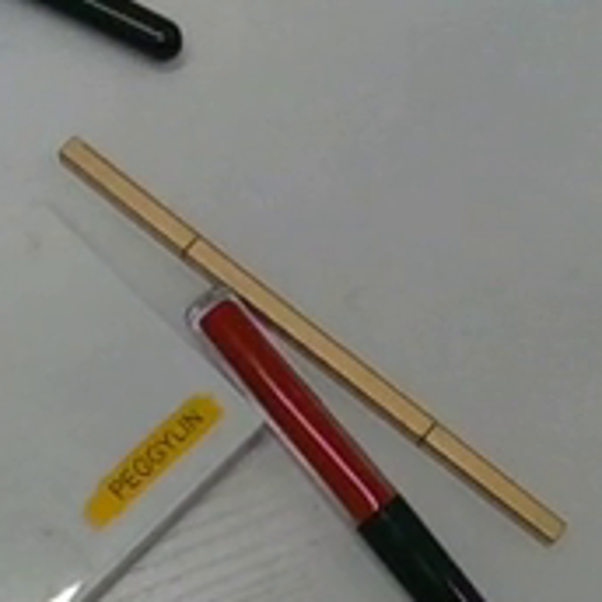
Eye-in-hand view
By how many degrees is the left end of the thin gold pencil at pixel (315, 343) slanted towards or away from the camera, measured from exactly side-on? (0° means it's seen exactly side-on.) 6 degrees away
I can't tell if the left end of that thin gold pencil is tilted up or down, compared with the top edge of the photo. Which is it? up
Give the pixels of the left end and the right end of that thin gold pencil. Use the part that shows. (63, 146) and (559, 536)
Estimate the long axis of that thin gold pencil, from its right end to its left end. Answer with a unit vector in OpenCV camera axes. x=-0.78, y=-0.61, z=0.13
